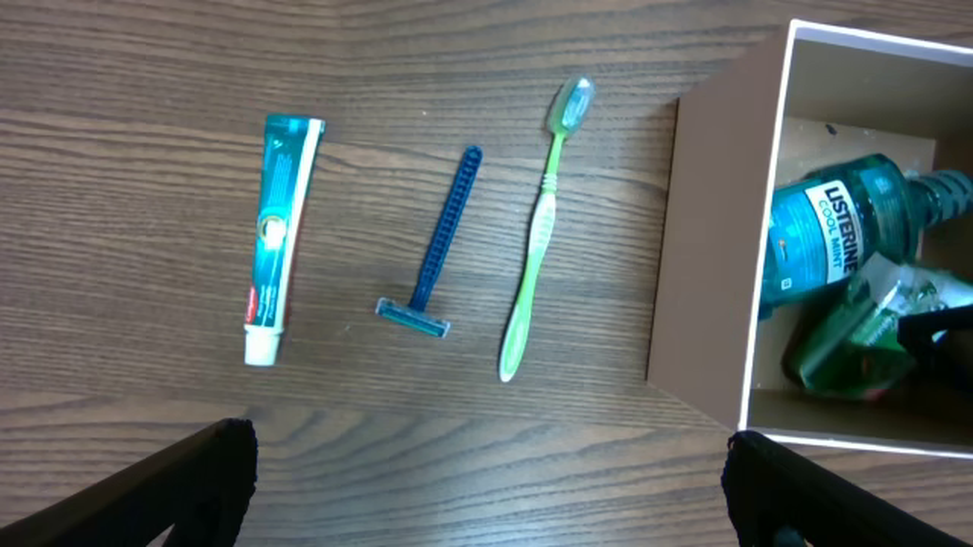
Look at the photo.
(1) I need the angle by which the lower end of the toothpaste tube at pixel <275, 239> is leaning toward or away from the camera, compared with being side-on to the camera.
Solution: Toward by 7°.
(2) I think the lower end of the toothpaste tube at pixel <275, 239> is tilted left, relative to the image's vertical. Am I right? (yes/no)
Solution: Yes.
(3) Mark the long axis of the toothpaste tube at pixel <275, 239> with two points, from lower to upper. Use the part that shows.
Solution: <257, 364> and <294, 113>
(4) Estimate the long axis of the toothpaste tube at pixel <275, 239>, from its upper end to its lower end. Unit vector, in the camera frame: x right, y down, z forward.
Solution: x=-0.10, y=0.99, z=-0.10
